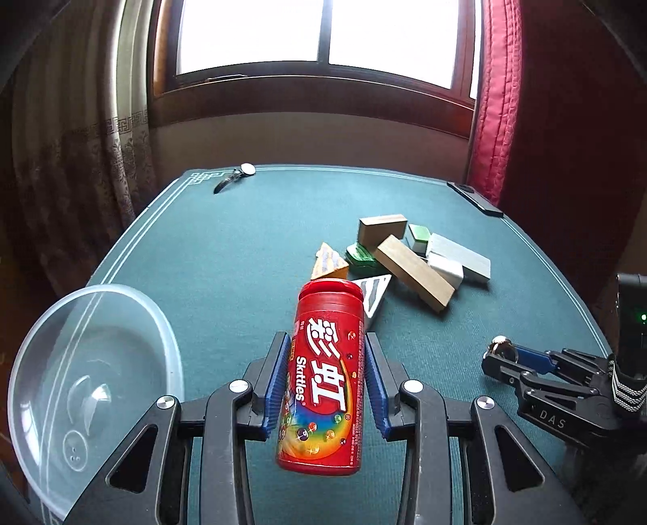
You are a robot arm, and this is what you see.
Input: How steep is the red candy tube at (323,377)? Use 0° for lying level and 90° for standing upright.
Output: 14 deg
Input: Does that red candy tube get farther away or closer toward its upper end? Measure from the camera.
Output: Farther away
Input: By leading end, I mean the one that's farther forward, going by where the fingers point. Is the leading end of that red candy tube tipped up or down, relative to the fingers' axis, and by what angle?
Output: Up by 40 deg
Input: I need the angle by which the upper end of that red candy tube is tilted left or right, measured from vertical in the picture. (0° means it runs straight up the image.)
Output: Right by 4 deg
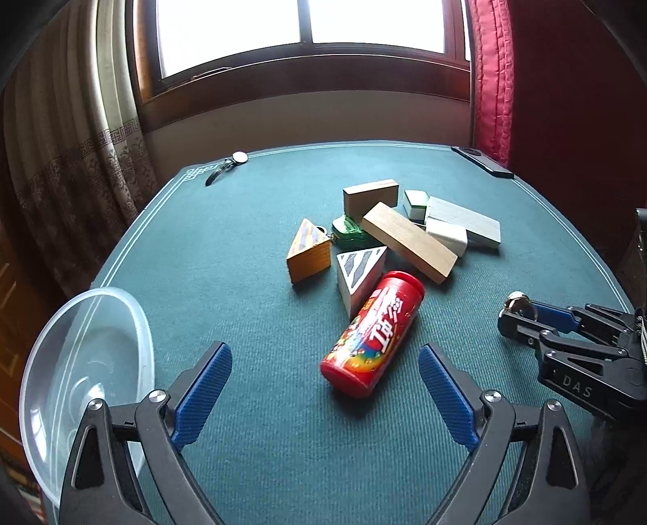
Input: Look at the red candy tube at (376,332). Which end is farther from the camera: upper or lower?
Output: Upper
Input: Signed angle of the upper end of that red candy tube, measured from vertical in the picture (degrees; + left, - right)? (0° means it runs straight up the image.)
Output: -33
